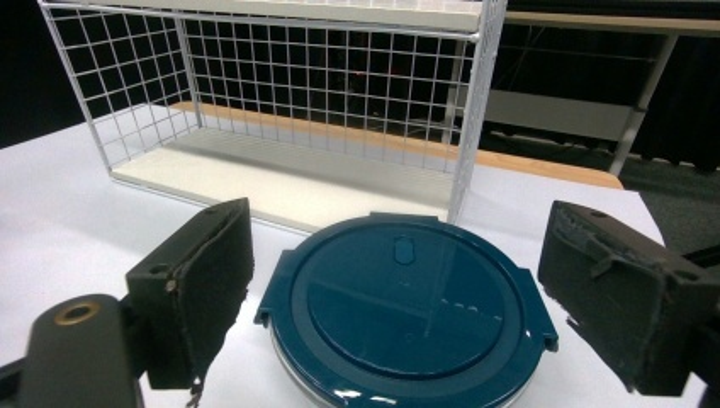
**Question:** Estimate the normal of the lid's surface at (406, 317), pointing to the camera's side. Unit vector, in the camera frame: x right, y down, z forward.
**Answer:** x=0.01, y=-0.84, z=-0.54

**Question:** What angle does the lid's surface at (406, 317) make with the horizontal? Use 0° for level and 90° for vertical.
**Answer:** 1°

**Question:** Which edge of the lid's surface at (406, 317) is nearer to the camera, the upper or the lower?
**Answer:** lower

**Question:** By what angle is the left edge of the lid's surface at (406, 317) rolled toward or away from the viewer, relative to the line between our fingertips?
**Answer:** 0°

